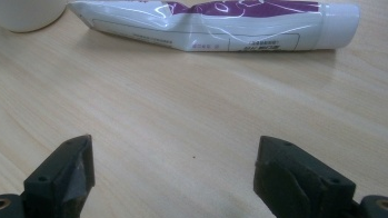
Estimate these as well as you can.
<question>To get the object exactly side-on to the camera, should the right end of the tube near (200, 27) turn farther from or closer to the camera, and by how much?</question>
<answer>turn it farther from the camera by 4°</answer>
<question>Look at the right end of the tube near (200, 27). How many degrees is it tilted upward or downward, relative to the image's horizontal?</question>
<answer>down by 2°</answer>
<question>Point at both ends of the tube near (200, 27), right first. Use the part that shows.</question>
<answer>(354, 33) and (70, 22)</answer>
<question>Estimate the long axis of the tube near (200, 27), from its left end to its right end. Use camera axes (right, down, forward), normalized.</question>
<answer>x=0.99, y=0.11, z=-0.04</answer>
